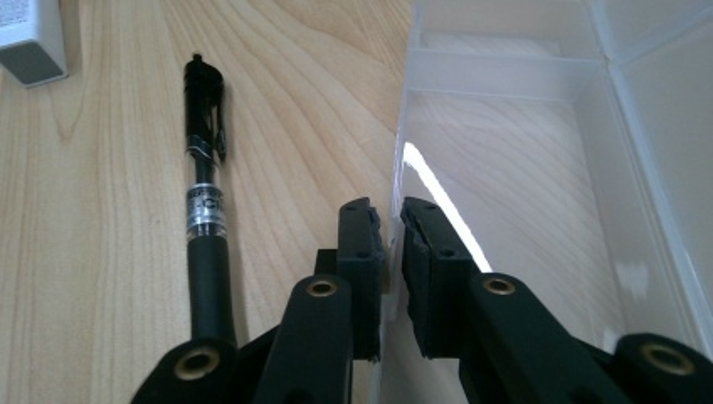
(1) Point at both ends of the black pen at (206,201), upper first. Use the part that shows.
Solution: (204,55) and (208,346)
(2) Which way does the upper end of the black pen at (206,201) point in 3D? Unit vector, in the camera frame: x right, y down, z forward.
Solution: [-0.23, -0.81, 0.54]
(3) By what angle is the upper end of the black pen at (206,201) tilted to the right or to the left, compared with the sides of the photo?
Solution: To the left by 1 deg.
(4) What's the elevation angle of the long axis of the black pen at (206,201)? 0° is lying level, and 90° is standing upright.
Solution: 1 deg.
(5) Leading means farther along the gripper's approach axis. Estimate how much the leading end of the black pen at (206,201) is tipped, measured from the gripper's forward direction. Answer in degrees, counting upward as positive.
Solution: 39
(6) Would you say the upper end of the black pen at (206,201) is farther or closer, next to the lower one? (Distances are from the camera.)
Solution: Farther.
